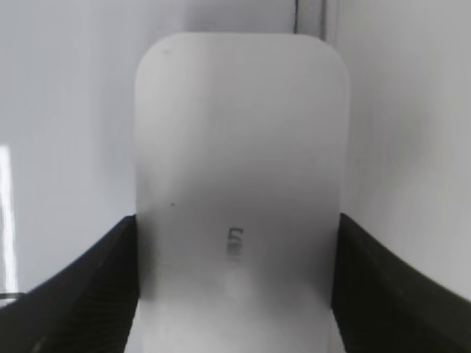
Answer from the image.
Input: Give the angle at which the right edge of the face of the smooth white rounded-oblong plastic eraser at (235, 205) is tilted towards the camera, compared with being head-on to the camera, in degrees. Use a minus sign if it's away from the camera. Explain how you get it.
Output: Normal (right, down, forward): x=-0.02, y=0.17, z=-0.99
Result: 1
